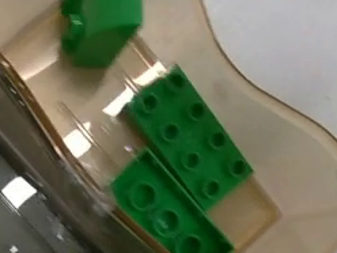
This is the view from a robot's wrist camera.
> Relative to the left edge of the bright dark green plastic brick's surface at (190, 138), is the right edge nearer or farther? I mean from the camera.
Farther.
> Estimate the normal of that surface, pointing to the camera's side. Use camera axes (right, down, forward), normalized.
x=0.26, y=-0.20, z=-0.94
